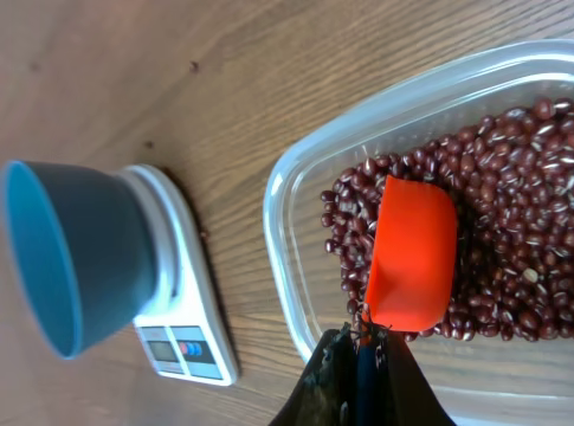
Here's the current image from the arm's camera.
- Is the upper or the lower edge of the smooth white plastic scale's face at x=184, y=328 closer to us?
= upper
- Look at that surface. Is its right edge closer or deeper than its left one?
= closer
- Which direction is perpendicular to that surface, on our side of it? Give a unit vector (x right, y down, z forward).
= x=-0.71, y=0.25, z=-0.66
